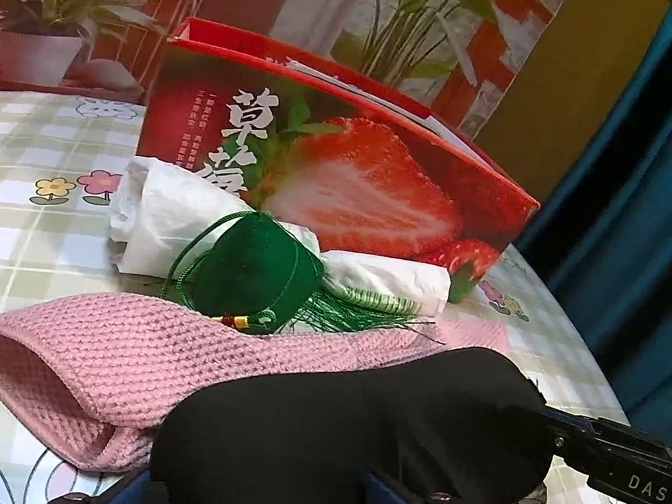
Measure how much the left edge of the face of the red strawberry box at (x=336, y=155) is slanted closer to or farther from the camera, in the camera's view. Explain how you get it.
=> Normal (right, down, forward): [0.22, 0.58, -0.78]
Result: 15 degrees closer to the camera
